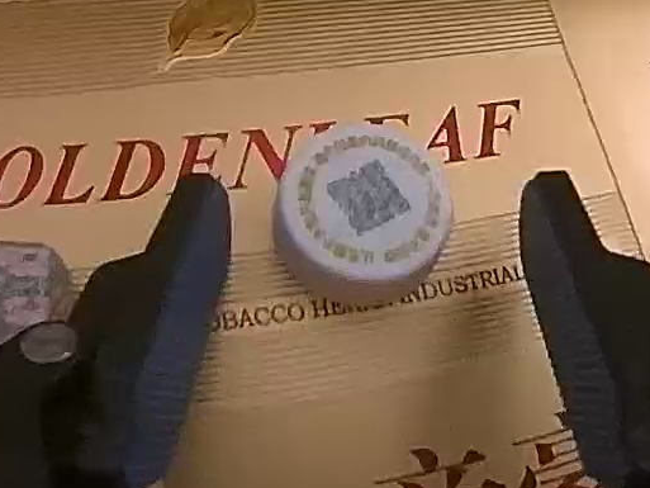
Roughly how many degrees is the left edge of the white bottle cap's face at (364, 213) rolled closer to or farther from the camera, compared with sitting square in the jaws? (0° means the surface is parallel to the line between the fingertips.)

closer by 9°

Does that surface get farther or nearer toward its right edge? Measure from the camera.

farther

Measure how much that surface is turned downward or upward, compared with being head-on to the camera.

up by 17°

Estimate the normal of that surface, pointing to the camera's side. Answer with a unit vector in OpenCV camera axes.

x=0.11, y=-0.24, z=-0.96

